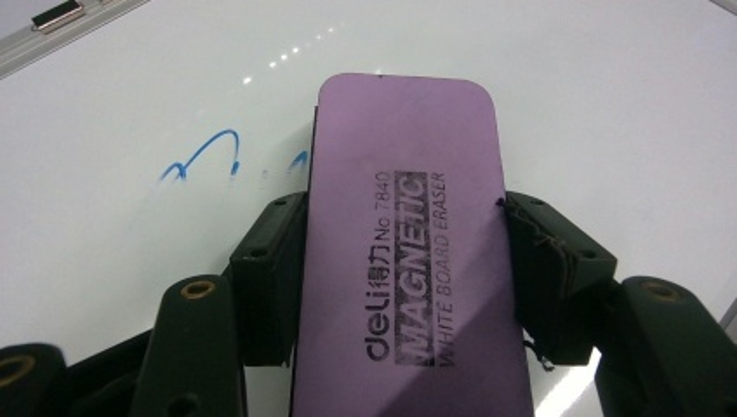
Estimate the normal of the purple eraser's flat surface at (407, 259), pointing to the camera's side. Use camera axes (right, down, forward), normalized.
(0.05, -0.37, -0.93)
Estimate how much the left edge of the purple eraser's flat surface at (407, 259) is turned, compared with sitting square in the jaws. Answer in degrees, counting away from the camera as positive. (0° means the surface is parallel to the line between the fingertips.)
-3
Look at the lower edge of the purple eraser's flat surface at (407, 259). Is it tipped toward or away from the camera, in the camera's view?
toward
